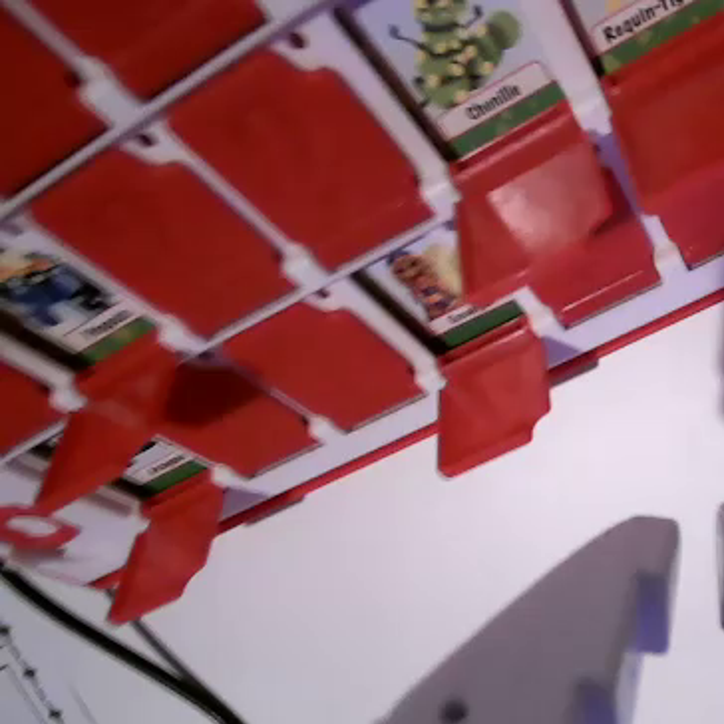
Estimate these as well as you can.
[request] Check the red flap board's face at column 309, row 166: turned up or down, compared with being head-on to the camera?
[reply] down
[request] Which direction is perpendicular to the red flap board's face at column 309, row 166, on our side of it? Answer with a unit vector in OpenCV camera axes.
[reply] x=-0.02, y=0.68, z=-0.73
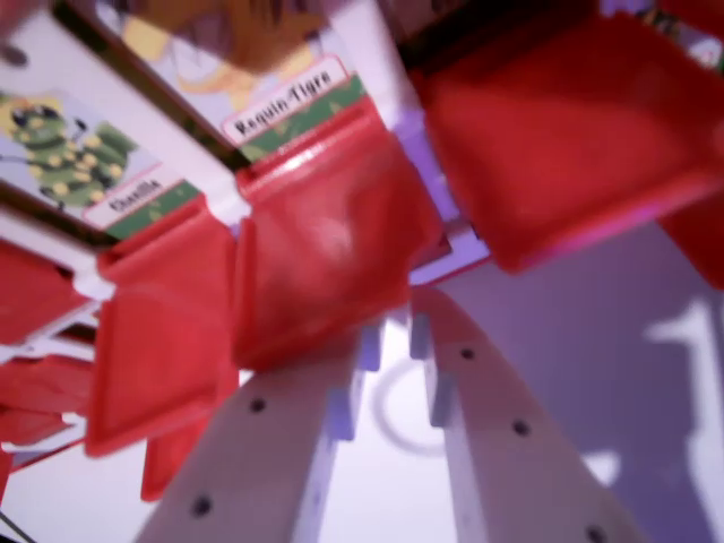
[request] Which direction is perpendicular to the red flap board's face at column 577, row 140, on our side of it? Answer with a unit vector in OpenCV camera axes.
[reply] x=-0.45, y=-0.44, z=-0.78
